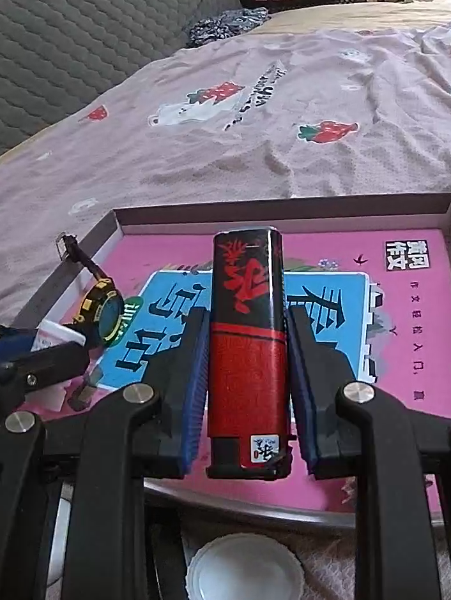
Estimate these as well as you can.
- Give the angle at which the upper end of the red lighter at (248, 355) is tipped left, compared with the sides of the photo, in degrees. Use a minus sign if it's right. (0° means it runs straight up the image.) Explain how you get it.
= Ends: upper (247, 228); lower (249, 480)
Result: 0
